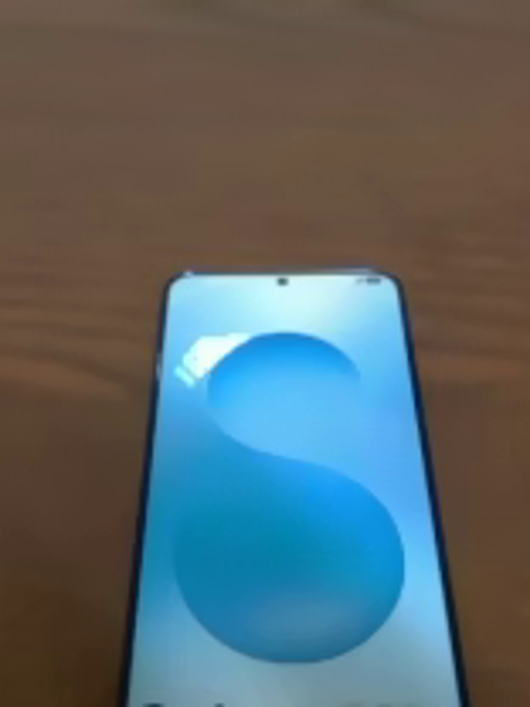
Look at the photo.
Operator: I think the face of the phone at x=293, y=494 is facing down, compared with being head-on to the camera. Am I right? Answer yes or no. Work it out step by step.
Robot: Normal (right, down, forward): [-0.01, -0.70, -0.72]
Result: No
